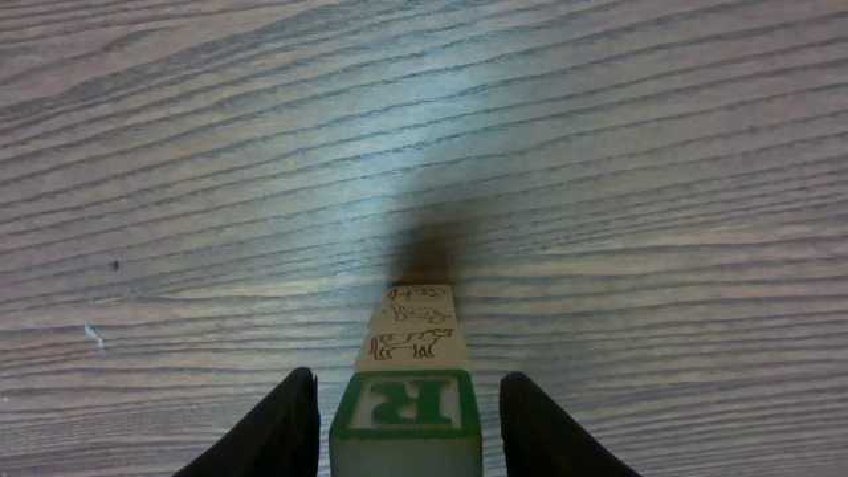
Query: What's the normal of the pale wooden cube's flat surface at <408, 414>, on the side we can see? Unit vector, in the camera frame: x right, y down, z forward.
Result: (-0.03, -0.99, -0.15)
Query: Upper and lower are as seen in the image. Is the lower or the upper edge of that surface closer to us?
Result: The lower edge.
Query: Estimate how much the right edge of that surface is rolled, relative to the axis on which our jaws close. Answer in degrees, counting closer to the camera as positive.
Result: 2
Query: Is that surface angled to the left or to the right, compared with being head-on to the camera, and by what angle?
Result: 4° to the left.
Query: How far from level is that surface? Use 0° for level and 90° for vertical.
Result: 88°.
